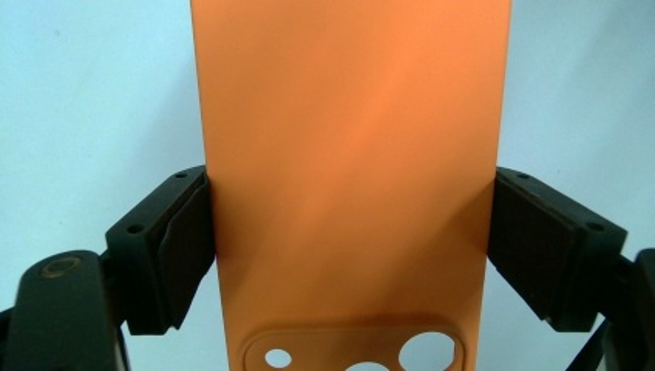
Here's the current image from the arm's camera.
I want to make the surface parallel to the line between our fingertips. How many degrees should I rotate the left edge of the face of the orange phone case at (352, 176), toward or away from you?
turn it away from me by 2°

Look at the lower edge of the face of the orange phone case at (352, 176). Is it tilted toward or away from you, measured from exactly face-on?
away from me

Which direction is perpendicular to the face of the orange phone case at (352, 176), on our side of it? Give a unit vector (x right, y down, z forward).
[0.04, 0.22, -0.97]

